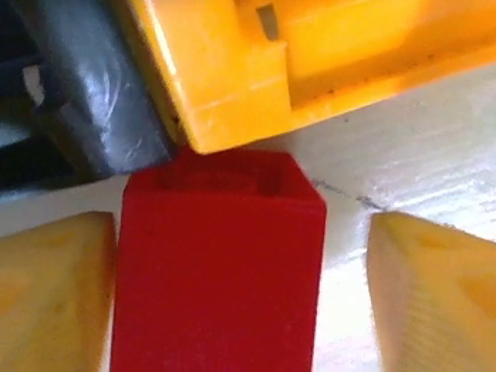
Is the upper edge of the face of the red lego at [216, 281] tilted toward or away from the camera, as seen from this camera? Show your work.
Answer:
Normal (right, down, forward): [0.07, 0.23, -0.97]
Result: Toward
